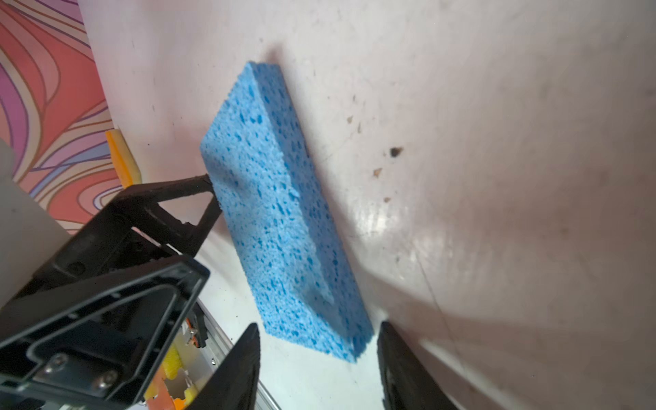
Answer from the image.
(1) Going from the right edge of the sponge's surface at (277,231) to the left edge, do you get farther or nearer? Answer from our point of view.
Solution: farther
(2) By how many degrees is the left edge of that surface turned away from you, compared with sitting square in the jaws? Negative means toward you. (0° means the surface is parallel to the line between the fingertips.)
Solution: 44
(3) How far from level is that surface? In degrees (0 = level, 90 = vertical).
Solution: 1 degree
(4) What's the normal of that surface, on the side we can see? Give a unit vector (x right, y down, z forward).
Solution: [-0.64, 0.28, -0.71]
